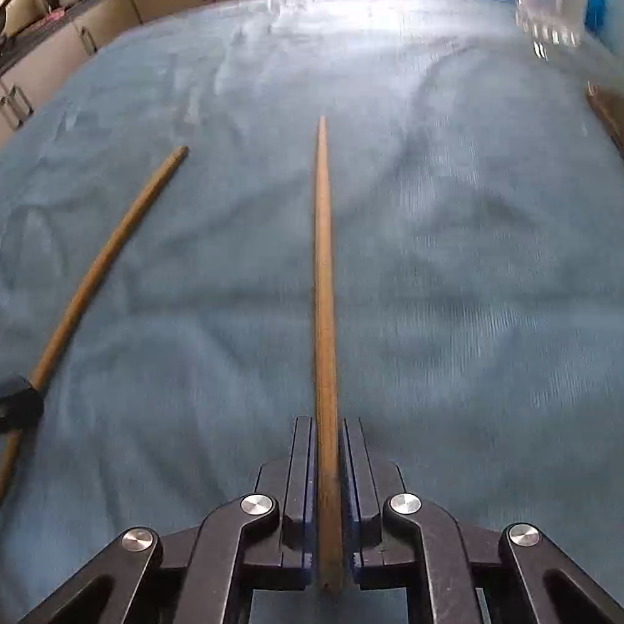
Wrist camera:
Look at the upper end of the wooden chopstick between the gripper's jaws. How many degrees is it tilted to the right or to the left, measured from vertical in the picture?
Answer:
2° left.
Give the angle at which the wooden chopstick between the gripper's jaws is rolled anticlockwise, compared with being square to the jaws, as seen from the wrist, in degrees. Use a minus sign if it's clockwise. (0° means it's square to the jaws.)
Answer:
2
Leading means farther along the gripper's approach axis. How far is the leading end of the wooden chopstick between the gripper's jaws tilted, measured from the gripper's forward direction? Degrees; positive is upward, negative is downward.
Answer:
46
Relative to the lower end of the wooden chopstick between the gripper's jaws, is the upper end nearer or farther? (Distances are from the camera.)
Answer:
Farther.
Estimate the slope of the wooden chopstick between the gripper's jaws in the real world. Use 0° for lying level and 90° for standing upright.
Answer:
2°.
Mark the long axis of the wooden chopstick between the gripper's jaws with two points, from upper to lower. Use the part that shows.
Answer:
(x=318, y=117) and (x=331, y=593)
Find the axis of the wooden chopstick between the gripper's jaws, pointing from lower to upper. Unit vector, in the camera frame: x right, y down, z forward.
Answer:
(-0.01, -0.85, 0.52)
